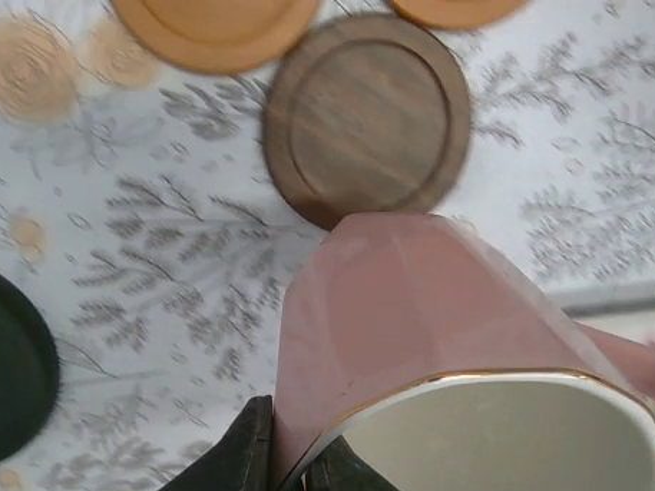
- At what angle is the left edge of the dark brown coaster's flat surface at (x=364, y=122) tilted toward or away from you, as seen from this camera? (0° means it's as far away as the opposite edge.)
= toward by 10 degrees
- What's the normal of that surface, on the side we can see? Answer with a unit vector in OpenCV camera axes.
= (0.12, 0.21, -0.97)
